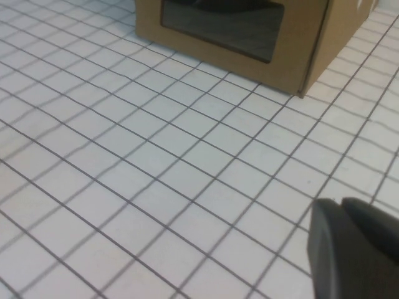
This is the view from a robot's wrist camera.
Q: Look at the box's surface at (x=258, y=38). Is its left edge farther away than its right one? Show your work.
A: Normal (right, down, forward): x=-0.56, y=0.51, z=-0.65
Result: yes
